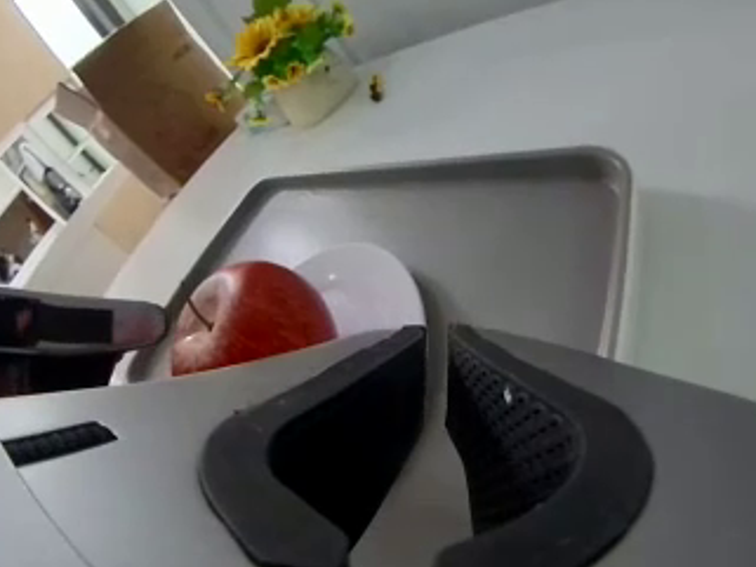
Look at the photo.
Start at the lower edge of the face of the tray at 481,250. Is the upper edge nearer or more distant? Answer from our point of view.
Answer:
more distant
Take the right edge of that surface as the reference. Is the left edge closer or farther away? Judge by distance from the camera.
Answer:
farther away
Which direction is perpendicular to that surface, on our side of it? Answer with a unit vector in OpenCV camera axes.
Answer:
(-0.59, -0.41, -0.69)
